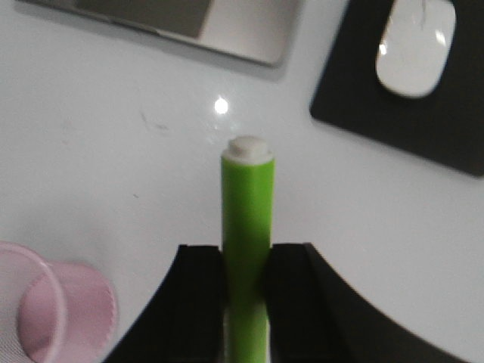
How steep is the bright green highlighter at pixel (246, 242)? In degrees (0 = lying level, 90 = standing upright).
41 degrees
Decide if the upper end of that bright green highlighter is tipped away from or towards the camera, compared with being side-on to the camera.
towards
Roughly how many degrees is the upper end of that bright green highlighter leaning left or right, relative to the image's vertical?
0 degrees
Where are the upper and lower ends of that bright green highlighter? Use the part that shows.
(246, 136) and (246, 362)
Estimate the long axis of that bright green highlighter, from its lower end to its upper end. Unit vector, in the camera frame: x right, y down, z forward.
(0.00, -0.91, -0.42)
